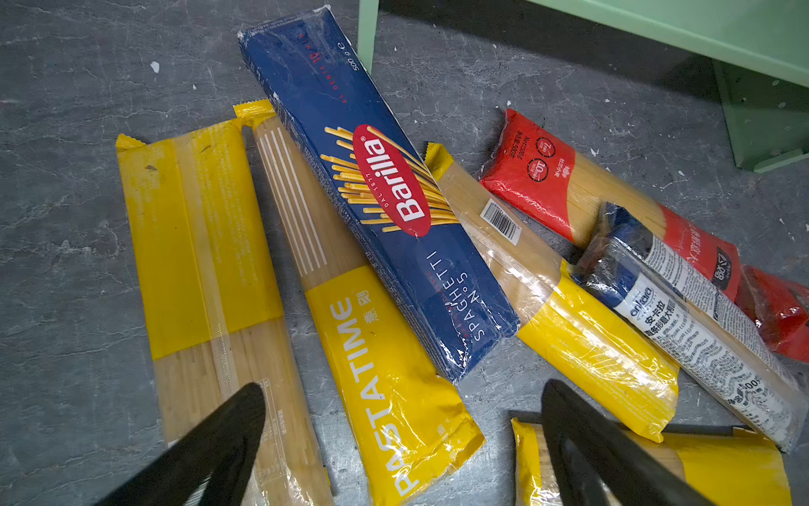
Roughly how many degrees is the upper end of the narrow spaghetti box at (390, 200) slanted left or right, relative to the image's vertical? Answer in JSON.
{"direction": "left", "degrees": 32}
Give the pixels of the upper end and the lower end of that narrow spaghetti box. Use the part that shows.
(271, 8) and (489, 359)
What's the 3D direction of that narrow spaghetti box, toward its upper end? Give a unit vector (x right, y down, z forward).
(-0.55, -0.83, -0.07)
